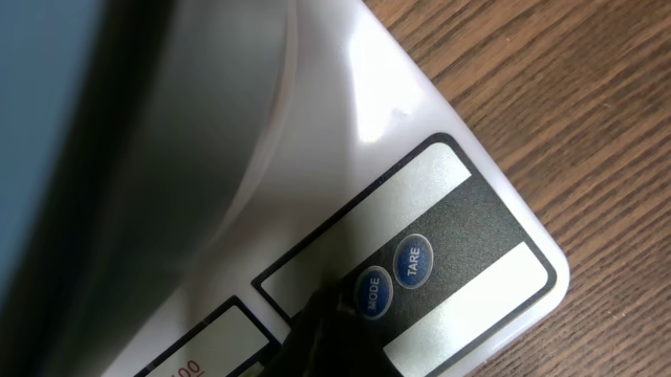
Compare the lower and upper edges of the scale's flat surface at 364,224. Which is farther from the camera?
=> The lower edge
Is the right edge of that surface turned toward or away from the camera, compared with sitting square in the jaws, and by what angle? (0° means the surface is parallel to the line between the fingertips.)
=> 1 deg toward the camera
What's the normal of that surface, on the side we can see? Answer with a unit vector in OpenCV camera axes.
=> x=-0.02, y=0.09, z=-1.00
